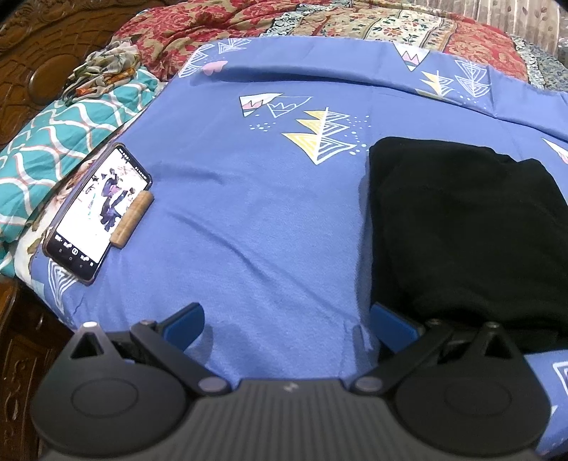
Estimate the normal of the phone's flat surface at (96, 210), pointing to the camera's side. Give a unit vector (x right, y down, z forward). [0.87, 0.02, -0.49]
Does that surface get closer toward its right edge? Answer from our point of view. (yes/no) No.
